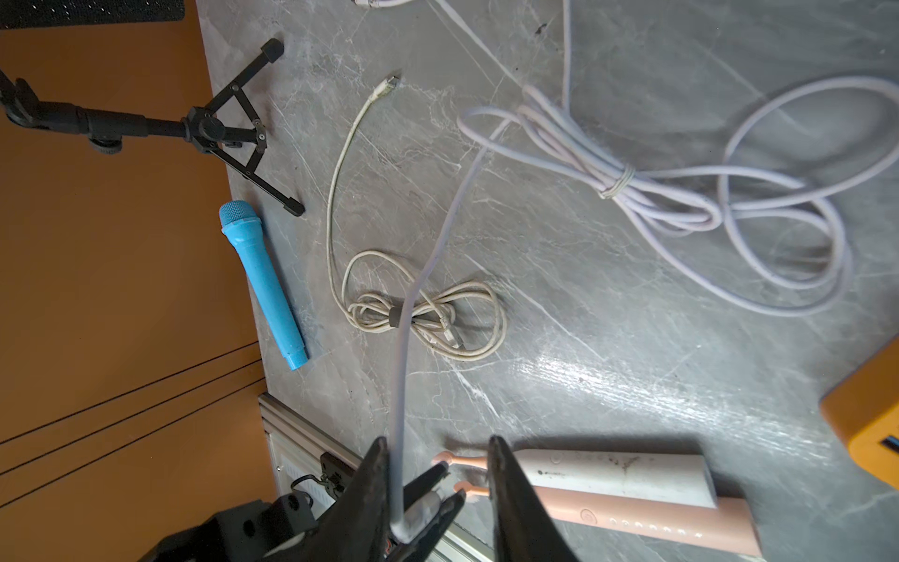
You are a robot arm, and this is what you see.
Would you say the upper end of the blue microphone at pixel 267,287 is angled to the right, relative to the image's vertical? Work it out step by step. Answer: Ends: upper 232,201; lower 299,367
Result: Nope.
